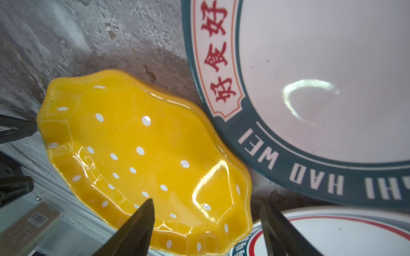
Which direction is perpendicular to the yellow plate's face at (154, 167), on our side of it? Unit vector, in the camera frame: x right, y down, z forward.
(-0.24, 0.49, -0.84)
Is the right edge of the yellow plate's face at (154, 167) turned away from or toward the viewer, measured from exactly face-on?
toward
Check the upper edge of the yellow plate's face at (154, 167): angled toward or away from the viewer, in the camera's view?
toward
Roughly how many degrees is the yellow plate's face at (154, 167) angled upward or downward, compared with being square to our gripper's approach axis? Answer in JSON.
{"direction": "down", "degrees": 3}
